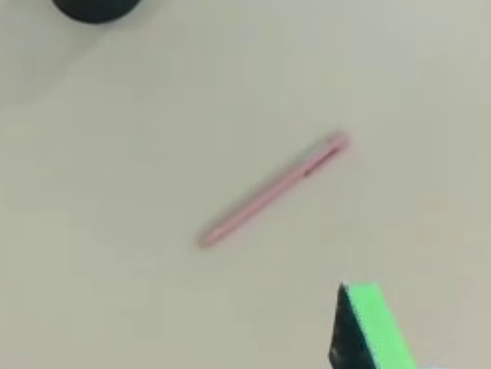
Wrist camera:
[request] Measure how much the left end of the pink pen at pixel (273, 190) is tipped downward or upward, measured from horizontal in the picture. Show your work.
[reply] Ends: left (199, 245); right (346, 135)
Result: Down by 37°
